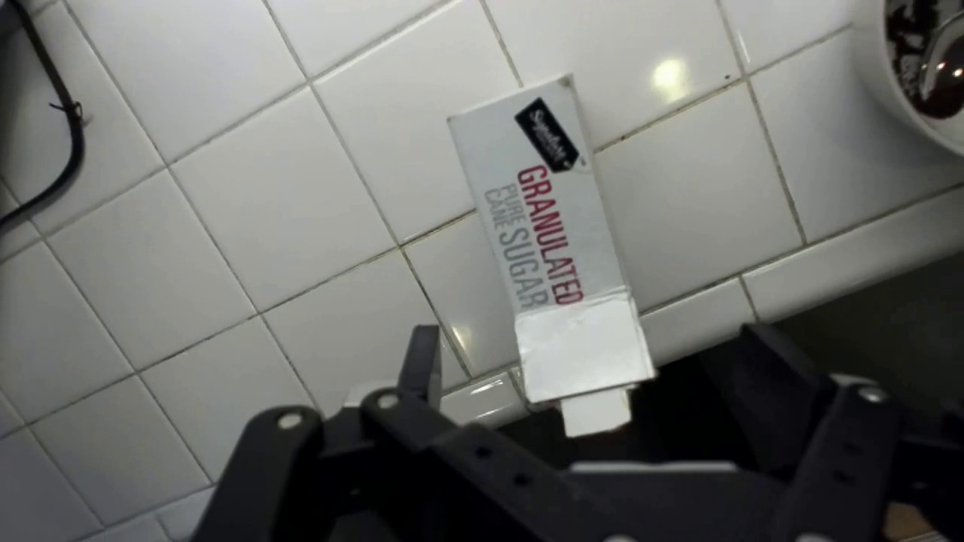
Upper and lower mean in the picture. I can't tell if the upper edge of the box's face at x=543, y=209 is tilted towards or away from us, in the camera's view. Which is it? towards
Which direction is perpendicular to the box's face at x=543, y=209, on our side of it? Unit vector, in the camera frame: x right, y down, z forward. x=-0.16, y=0.26, z=-0.95
